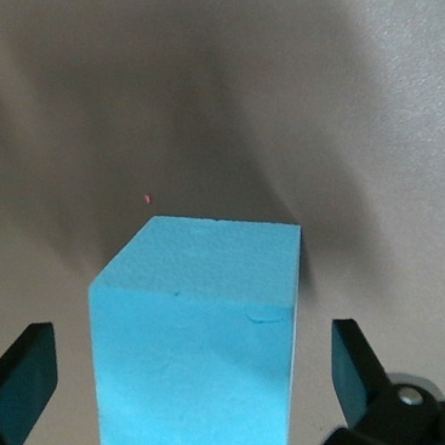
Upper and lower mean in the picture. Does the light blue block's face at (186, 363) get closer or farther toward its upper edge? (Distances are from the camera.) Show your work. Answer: Normal (right, down, forward): [-0.18, 0.35, -0.92]
Result: closer
